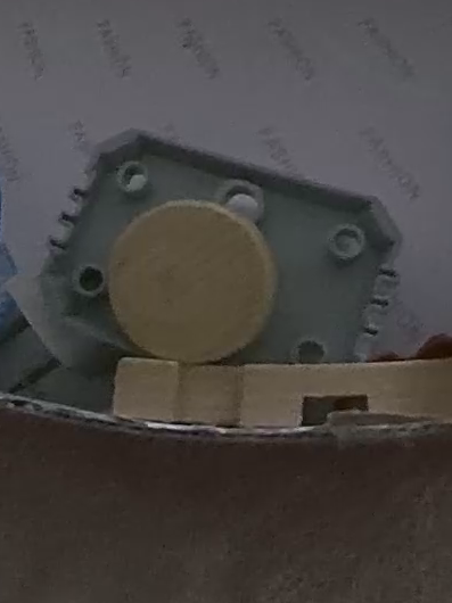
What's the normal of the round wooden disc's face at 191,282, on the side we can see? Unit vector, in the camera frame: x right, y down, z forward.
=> x=-0.21, y=0.08, z=-0.97
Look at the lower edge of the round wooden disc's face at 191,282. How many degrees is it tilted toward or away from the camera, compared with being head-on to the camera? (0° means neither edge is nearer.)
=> 3 degrees away
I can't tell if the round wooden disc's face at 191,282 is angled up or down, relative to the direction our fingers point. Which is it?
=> Up
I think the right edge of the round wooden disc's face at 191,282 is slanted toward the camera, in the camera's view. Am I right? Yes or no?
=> Yes
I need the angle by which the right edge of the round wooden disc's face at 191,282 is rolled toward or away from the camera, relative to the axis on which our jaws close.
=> 12 degrees toward
